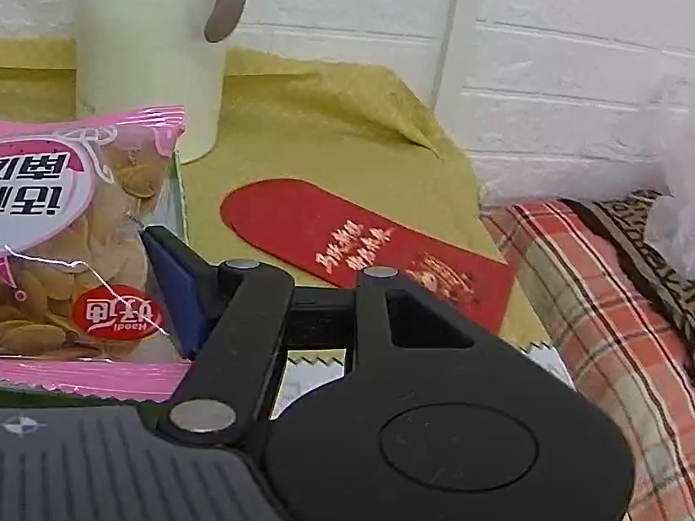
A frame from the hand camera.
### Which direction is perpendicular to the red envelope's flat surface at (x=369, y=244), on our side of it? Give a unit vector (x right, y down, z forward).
[0.23, -0.78, -0.59]

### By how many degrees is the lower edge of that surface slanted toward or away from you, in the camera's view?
55° toward

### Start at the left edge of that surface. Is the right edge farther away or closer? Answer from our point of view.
farther away

